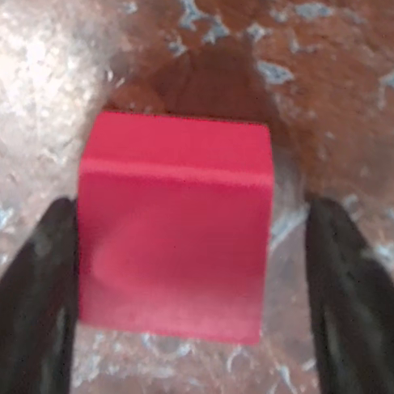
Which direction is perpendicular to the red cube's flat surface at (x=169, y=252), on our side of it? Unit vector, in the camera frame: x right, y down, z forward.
x=-0.01, y=0.62, z=-0.78
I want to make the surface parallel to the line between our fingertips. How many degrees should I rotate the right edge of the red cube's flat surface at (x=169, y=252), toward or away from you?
Turn it away from me by 2°
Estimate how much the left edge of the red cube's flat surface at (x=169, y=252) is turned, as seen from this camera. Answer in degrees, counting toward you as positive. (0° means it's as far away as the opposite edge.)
-4
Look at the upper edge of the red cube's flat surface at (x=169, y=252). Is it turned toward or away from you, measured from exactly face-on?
Toward
